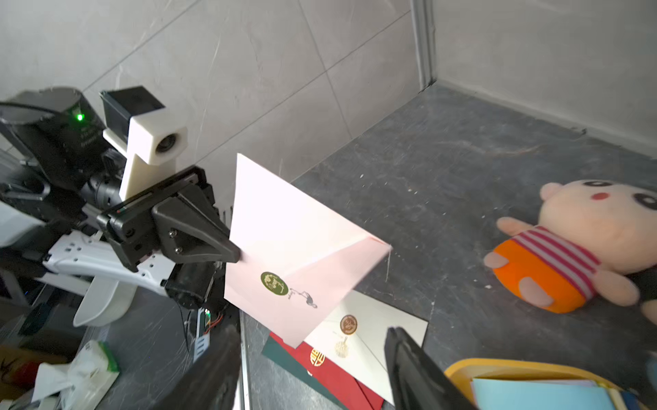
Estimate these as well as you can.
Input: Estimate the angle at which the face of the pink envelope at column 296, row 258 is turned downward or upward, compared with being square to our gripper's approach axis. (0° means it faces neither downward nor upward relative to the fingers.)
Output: 7 degrees down
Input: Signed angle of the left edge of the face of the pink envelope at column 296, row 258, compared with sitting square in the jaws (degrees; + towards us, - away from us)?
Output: -22
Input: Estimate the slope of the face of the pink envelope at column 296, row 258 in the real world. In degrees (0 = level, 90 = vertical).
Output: 68 degrees
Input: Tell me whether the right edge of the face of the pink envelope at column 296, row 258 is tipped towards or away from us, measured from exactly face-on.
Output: Towards
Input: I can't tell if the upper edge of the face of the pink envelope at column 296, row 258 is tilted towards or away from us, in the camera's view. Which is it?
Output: Towards
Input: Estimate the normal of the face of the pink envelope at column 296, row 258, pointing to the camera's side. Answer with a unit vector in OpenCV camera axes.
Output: [-0.34, 0.50, -0.79]
